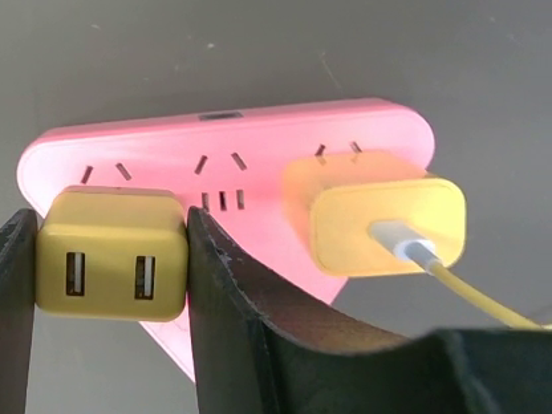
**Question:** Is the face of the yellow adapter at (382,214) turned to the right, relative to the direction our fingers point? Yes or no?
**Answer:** no

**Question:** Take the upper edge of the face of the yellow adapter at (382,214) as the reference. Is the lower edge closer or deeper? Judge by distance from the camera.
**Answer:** deeper

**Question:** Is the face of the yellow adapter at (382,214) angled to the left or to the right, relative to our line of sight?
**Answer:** right

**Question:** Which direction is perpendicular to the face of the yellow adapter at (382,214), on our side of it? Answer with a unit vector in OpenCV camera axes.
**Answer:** [0.18, 0.24, -0.95]

